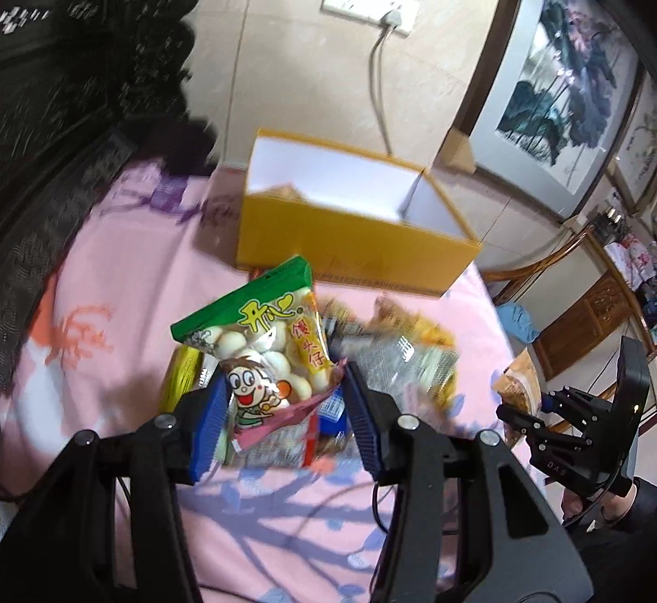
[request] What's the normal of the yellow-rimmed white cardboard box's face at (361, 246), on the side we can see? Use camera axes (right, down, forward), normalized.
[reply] [0.09, 0.81, -0.59]
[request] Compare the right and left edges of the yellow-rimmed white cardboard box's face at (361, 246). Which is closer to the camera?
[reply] The left edge
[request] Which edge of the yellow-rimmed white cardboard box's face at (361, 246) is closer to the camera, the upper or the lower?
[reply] The upper edge
